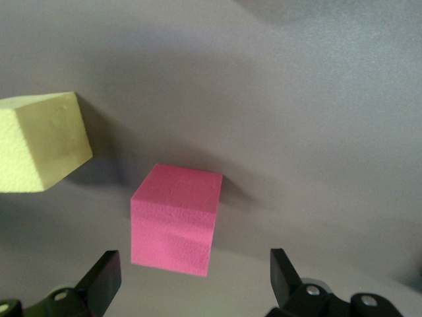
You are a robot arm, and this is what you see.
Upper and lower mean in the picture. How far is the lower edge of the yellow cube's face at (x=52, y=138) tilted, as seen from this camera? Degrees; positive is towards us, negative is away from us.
5
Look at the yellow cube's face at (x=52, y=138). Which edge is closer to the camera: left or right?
the left edge
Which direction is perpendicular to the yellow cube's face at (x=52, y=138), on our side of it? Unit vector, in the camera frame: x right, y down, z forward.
[0.98, -0.02, -0.19]
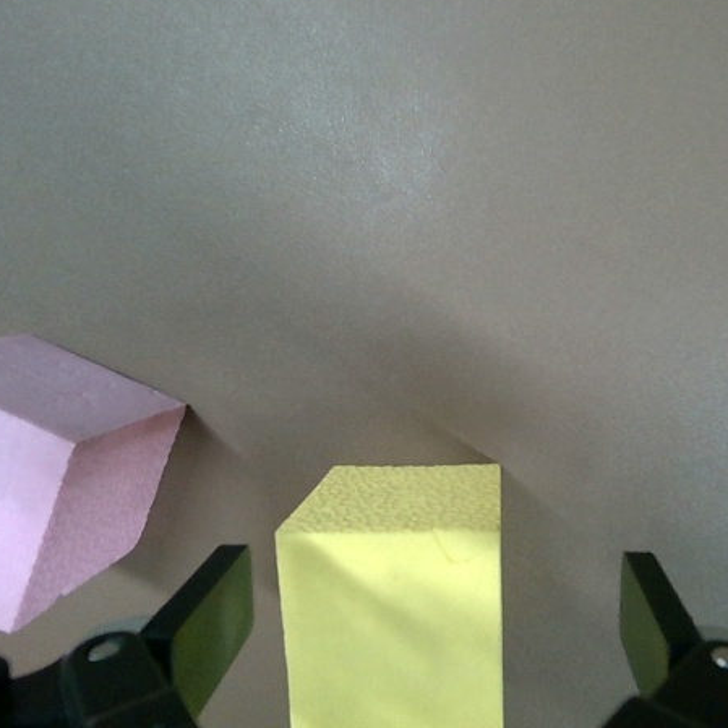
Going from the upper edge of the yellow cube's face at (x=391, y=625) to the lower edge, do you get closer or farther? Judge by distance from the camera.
farther
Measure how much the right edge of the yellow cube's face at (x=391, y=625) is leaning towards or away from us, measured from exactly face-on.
10 deg towards us
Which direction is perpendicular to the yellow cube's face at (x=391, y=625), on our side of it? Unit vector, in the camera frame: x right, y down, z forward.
[-0.21, 0.13, -0.97]
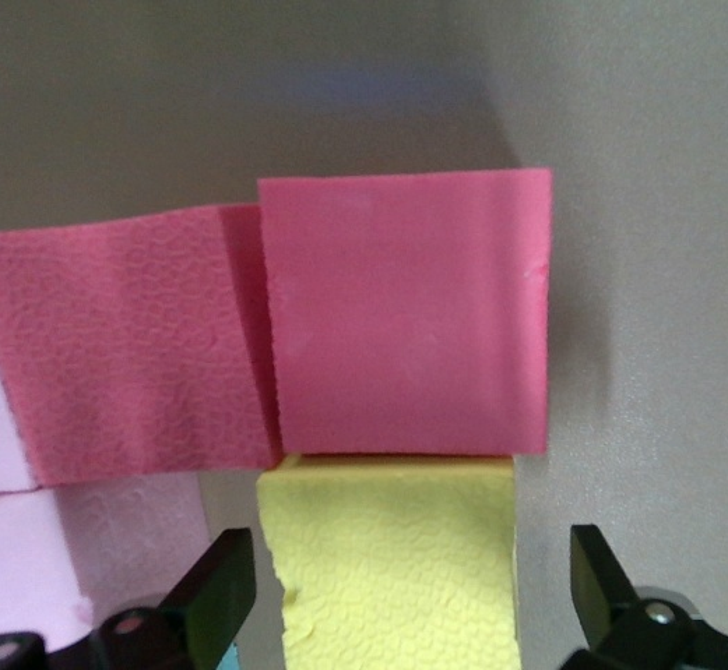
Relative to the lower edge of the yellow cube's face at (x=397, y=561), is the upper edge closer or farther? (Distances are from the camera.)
closer
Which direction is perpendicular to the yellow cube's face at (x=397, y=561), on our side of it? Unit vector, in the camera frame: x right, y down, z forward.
[-0.23, 0.20, -0.95]
